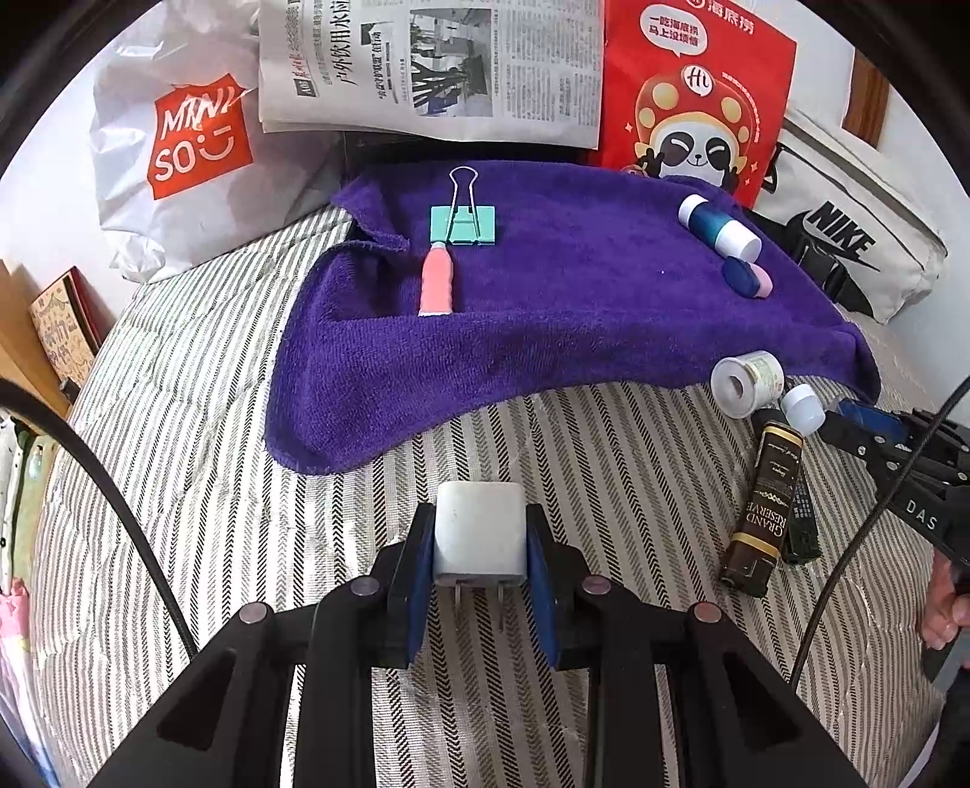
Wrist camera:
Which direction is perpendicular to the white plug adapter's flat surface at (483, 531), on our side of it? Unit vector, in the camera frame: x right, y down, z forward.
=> (0.03, -0.50, -0.87)
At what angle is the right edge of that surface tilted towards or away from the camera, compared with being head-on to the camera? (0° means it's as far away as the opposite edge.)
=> 1° away.
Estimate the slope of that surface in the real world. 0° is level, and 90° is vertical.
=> 9°.
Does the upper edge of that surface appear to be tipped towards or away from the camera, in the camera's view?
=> Away.
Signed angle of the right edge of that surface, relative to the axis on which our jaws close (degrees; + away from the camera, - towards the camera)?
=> 0
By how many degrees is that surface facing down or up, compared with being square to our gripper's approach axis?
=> 41° up.
